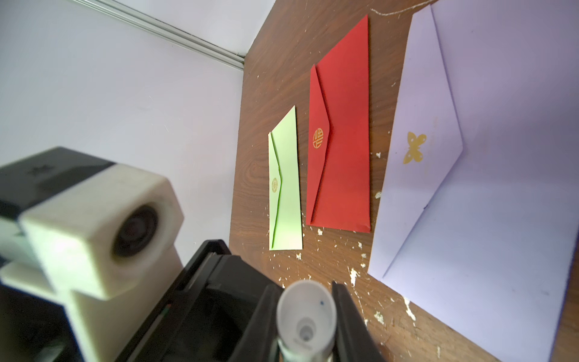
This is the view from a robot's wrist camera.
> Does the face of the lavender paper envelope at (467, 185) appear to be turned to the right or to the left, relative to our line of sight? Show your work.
Normal (right, down, forward): (-0.86, -0.14, -0.48)
Result: left
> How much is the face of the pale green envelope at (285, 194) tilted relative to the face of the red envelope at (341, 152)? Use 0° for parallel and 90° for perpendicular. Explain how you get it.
Normal (right, down, forward): (-0.86, -0.13, -0.49)
Other normal: (-0.86, -0.13, -0.50)
Result: 0°
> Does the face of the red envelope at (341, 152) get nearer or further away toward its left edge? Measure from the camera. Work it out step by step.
Normal (right, down, forward): (-0.86, -0.13, -0.50)
Result: further away
